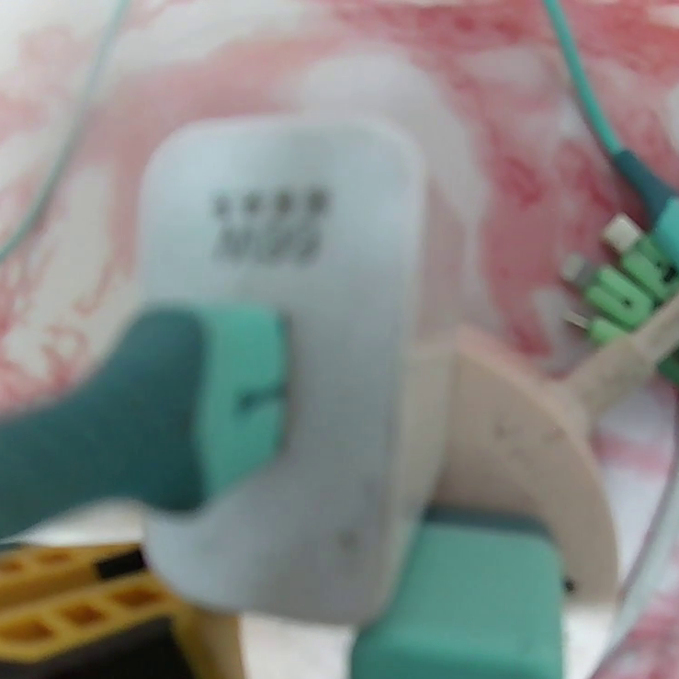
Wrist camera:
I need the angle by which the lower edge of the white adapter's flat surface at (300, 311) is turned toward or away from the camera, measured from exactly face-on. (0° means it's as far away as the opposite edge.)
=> away from the camera by 2°
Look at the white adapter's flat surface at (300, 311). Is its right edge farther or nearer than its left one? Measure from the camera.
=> nearer
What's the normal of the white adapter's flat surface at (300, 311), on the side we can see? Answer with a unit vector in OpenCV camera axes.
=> [-0.24, 0.07, -0.97]
